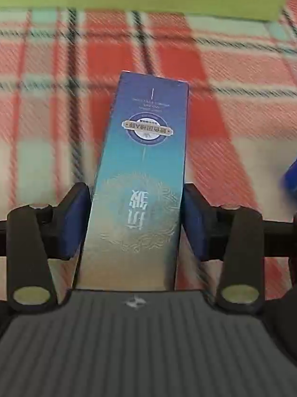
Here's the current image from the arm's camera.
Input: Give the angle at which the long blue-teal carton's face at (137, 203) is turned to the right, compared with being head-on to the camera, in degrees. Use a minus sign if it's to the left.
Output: 5
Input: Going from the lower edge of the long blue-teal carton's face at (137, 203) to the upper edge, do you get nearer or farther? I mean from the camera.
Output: farther
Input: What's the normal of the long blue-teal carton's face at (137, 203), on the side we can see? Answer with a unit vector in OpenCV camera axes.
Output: [0.10, -0.46, -0.88]
